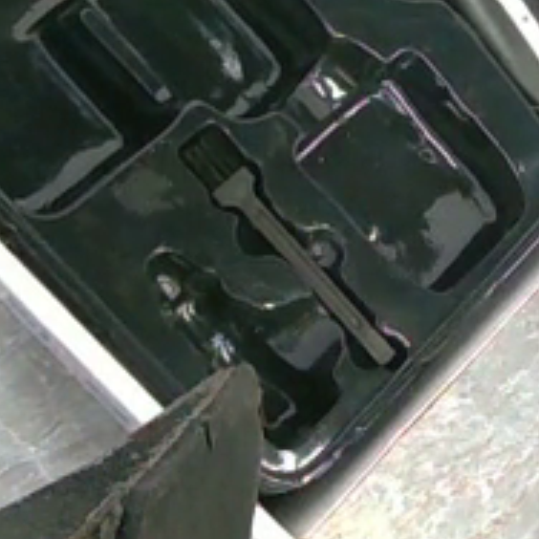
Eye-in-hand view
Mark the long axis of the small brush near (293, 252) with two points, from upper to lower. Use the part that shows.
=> (192, 140) and (391, 362)
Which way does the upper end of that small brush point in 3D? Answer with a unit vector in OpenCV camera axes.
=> (-0.66, -0.74, -0.07)
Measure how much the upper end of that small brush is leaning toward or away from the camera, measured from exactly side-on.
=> 4° toward
